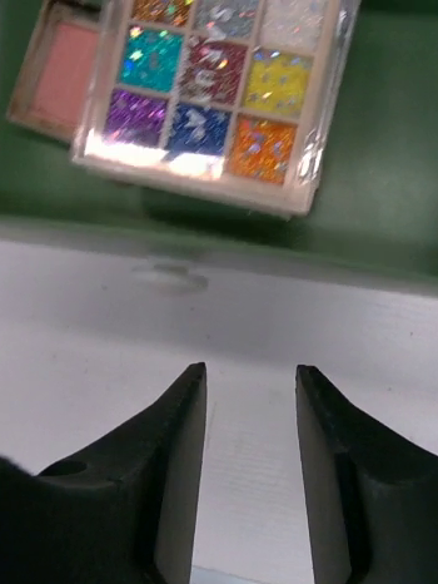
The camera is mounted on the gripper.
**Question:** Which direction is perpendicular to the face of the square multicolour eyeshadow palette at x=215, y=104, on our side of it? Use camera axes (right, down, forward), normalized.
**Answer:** [-0.19, -0.02, -0.98]

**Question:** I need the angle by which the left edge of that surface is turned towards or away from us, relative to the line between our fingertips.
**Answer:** 7 degrees away

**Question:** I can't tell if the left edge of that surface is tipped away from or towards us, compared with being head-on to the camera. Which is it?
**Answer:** away

